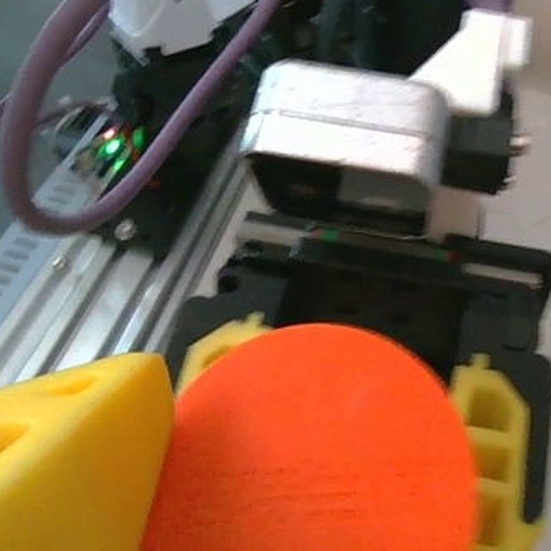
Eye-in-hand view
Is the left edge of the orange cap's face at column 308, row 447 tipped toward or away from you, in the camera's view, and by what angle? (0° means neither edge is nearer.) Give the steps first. Normal (right, down, forward): [-0.11, -0.39, -0.91]
Result: away from me by 4°
